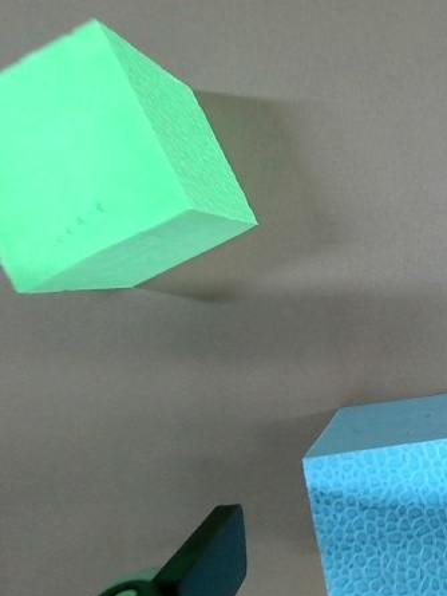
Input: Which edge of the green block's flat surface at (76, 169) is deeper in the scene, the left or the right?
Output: the left edge
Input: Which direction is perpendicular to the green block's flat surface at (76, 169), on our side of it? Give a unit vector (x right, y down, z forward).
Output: x=-0.36, y=0.08, z=-0.93
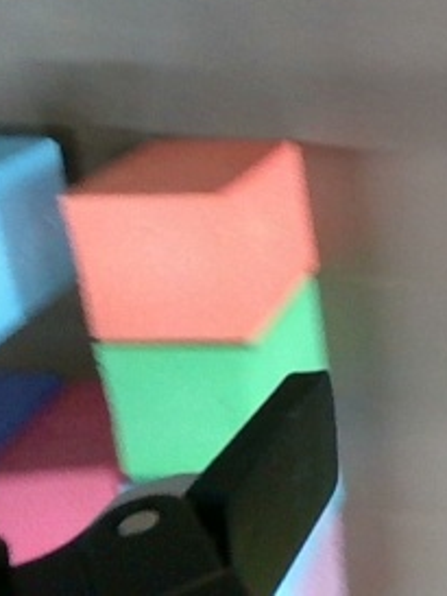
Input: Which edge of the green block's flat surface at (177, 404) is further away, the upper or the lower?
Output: the lower edge
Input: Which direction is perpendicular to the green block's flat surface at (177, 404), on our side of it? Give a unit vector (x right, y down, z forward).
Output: x=-0.41, y=0.52, z=-0.75
